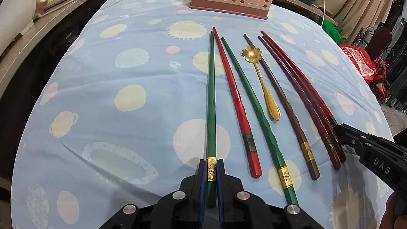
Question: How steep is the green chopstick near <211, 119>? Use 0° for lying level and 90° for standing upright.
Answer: 1°

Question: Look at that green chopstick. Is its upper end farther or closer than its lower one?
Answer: farther

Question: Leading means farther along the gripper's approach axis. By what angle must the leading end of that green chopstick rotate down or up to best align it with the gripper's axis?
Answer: turn it down by 43°

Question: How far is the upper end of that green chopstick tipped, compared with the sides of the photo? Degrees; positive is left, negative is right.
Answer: 0

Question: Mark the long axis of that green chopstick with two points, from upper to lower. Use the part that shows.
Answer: <211, 30> and <211, 207>

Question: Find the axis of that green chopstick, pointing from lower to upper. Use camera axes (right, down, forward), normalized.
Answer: [0.03, -0.83, 0.56]

